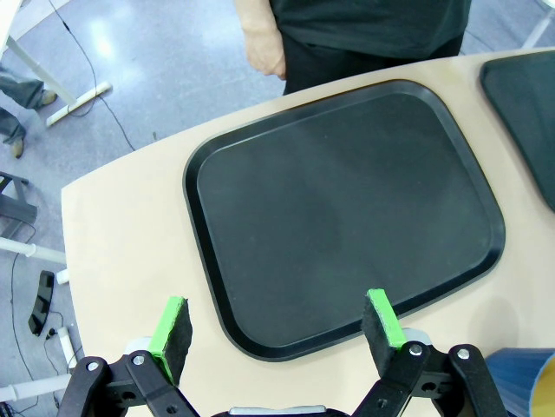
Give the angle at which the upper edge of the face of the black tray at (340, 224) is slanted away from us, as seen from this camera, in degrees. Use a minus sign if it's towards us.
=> 13
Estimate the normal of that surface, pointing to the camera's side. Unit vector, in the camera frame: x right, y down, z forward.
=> x=-0.08, y=-0.28, z=-0.96
